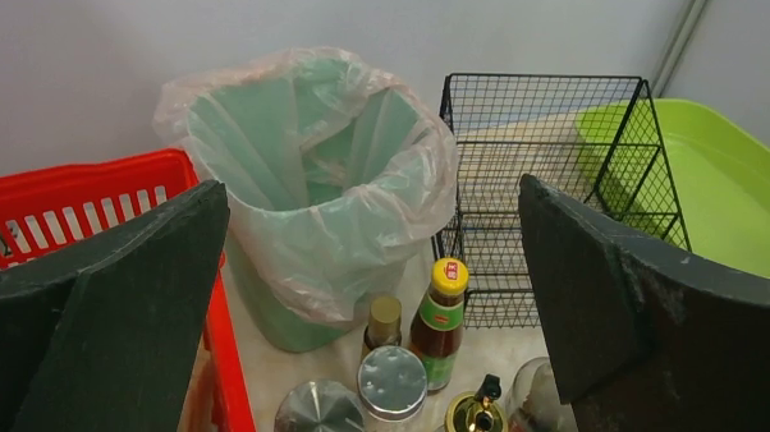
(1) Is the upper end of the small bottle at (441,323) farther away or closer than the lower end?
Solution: closer
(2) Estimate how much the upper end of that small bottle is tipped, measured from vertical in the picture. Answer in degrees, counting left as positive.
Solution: -7
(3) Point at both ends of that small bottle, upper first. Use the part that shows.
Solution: (449,258) and (432,393)
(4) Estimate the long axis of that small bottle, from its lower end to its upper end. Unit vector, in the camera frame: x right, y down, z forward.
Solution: [0.02, -0.75, -0.66]
